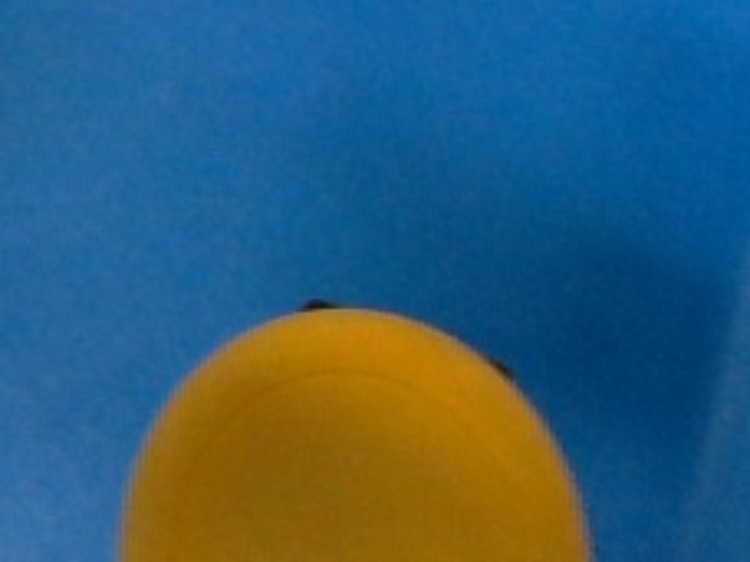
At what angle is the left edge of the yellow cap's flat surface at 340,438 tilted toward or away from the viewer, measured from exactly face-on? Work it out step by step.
Normal (right, down, forward): [-0.02, -0.04, -1.00]
Result: away from the viewer by 3 deg
